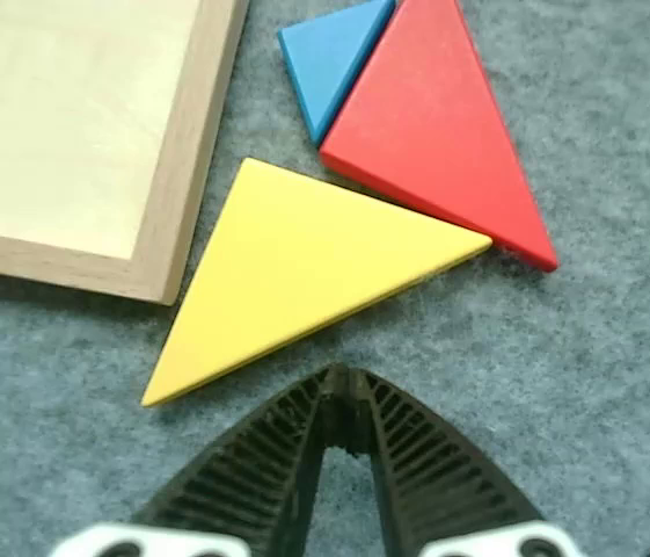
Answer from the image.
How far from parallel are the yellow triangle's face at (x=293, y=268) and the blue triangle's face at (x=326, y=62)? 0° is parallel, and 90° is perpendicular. 1 deg
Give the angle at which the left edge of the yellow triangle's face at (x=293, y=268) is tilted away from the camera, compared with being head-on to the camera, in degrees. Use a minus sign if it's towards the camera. 10
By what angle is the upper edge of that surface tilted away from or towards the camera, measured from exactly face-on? away by 11 deg
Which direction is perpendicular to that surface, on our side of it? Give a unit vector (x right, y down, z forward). x=-0.11, y=-0.17, z=-0.98
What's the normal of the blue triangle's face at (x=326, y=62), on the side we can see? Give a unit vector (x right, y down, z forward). x=-0.10, y=-0.16, z=-0.98
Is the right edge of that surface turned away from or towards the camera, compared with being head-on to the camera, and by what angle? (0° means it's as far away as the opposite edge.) towards by 6 deg
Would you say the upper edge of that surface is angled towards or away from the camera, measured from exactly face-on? away
